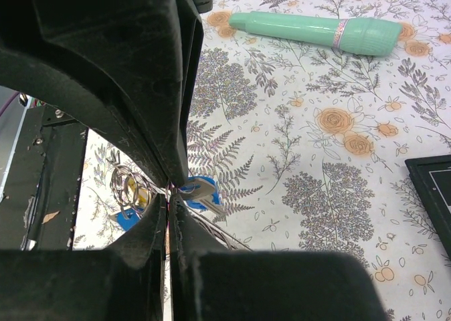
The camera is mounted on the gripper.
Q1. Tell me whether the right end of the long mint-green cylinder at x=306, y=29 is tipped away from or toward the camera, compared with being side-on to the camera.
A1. Toward the camera.

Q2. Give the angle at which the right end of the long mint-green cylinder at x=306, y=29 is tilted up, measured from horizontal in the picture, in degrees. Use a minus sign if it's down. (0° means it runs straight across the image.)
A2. -8

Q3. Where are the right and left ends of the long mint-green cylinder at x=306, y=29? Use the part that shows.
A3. x=396, y=41 and x=229, y=18

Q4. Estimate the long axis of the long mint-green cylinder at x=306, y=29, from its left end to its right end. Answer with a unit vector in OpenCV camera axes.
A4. (0.84, 0.38, -0.39)

